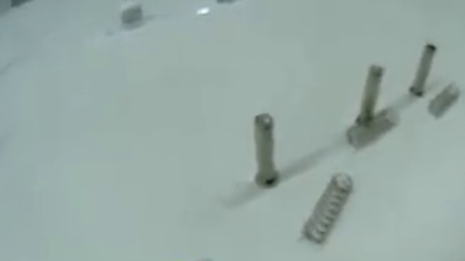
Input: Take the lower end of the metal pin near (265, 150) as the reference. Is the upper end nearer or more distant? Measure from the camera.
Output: nearer
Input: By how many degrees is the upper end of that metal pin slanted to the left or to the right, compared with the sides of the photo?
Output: 3 degrees left
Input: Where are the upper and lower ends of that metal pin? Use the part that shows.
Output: (263, 114) and (267, 186)
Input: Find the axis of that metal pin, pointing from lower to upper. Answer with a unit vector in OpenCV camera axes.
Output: x=-0.10, y=-0.74, z=-0.67
